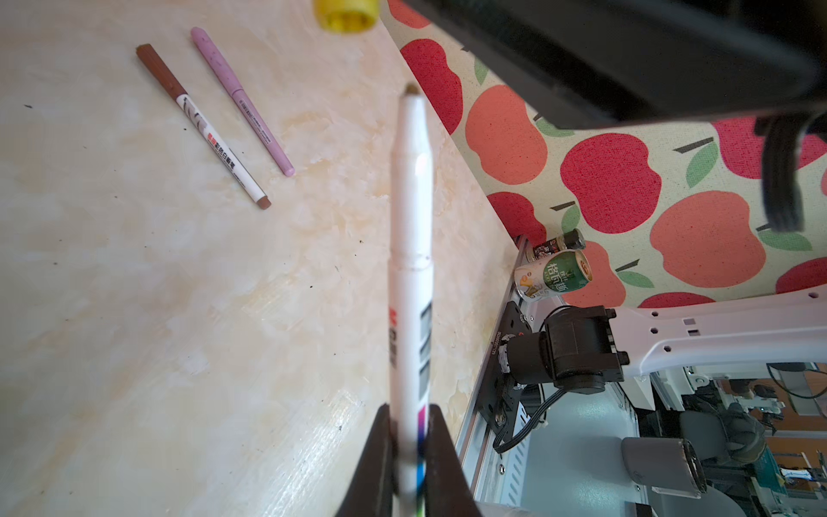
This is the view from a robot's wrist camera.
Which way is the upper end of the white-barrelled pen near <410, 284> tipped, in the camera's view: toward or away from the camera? toward the camera
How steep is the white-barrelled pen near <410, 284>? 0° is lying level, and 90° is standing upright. 32 deg
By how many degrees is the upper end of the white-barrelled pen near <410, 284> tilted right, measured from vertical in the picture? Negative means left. 1
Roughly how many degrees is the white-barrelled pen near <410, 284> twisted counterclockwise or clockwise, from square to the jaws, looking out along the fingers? 0 deg
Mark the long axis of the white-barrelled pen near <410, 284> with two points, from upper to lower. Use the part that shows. <411, 83> and <407, 516>
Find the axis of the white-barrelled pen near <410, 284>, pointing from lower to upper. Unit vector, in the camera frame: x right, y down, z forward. [0.01, -0.95, -0.32]
